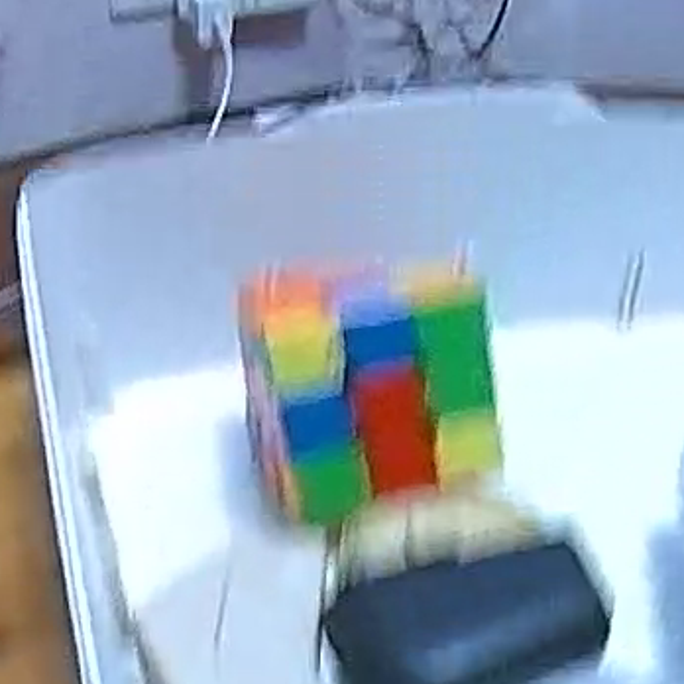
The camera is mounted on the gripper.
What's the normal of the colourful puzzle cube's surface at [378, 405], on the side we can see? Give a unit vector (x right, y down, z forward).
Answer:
(0.21, 0.16, -0.96)
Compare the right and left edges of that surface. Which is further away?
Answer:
Right.
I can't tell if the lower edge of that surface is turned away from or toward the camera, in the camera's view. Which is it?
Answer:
Away.
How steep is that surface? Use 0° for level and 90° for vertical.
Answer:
66 deg.
